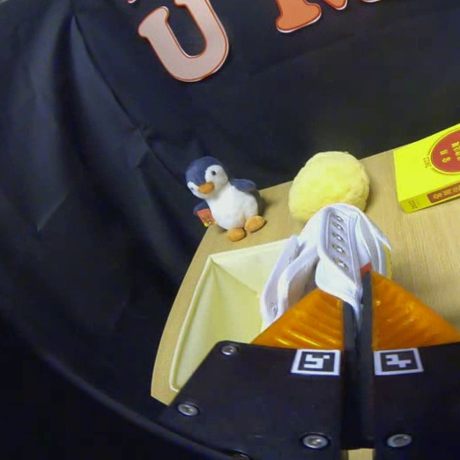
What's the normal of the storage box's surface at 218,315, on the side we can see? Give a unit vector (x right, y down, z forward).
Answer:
[0.74, -0.20, -0.64]
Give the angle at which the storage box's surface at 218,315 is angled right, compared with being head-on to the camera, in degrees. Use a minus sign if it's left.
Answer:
44
